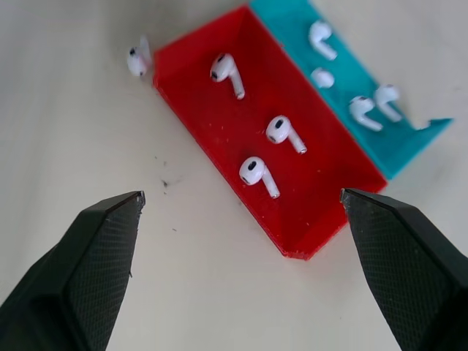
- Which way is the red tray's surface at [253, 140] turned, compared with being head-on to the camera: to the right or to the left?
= right
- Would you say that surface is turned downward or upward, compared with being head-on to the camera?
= up
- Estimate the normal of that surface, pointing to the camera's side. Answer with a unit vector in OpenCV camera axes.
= (0.21, -0.22, -0.95)
